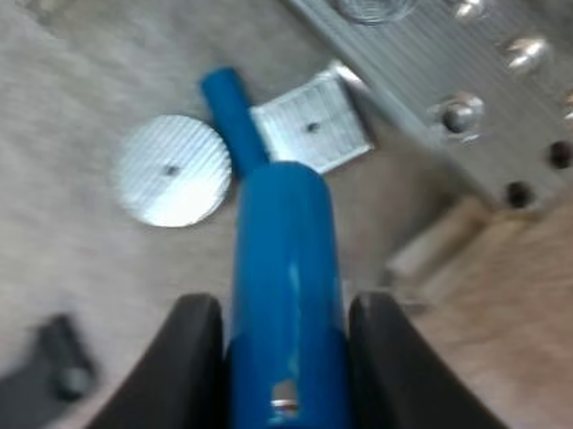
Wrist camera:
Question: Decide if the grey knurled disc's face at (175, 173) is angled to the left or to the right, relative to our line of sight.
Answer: Left.

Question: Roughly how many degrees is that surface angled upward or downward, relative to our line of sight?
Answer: 6 deg up.

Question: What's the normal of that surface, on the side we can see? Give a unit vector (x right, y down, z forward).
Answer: [-0.07, -0.06, -1.00]

